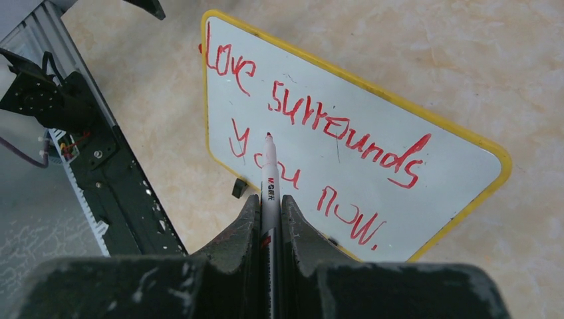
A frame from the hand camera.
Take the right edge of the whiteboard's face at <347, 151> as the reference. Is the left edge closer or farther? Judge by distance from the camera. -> Farther
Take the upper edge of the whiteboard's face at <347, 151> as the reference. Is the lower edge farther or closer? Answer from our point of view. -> Farther
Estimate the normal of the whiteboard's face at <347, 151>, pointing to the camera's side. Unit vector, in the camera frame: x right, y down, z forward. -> [-0.58, 0.52, -0.63]
